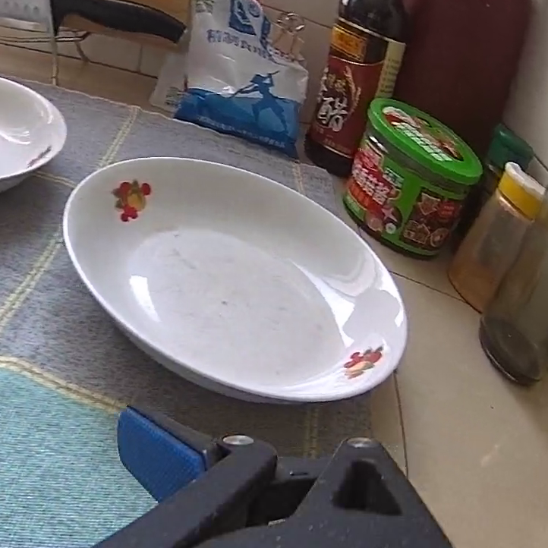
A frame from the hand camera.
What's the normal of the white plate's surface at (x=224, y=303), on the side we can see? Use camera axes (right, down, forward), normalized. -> (0.38, -0.78, -0.50)
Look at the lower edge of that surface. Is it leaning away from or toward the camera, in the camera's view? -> toward
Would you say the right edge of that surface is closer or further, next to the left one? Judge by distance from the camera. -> further
